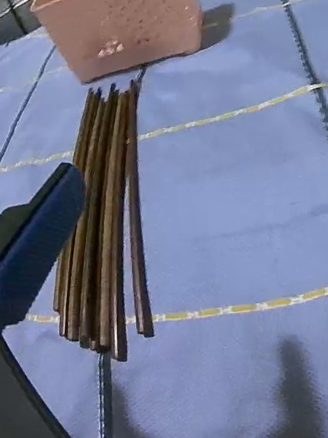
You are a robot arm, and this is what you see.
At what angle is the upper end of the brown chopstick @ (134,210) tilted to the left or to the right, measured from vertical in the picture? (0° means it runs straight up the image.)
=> 3 deg to the left
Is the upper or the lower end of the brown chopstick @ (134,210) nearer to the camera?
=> the lower end
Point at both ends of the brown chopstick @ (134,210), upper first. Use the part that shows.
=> (131,81) and (146,337)
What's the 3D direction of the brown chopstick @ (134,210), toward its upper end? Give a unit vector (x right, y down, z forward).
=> (-0.08, -0.83, 0.55)
